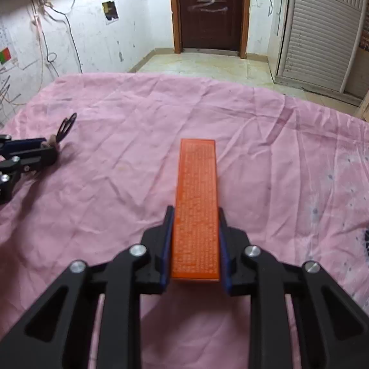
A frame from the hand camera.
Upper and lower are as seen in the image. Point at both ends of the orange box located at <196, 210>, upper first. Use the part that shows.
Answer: <197, 139> and <195, 280>
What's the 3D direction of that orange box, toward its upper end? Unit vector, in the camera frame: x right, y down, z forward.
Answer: (0.05, -0.86, 0.51)
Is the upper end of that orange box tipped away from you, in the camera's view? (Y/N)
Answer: Y
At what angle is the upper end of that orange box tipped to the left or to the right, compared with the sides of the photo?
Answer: Right by 1°.
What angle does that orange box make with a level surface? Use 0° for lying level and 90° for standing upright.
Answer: 2°.
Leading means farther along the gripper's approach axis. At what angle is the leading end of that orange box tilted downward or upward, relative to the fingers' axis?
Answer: Up by 39°.
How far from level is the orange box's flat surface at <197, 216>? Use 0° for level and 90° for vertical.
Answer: 2°.
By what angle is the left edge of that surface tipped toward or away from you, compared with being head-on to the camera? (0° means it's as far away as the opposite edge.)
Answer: 0°.
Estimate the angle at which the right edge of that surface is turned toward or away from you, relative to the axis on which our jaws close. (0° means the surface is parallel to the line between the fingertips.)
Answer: Toward by 1°.
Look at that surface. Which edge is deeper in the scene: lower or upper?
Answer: Upper.
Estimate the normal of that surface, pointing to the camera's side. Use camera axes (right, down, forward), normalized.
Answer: (-0.05, -0.51, -0.86)
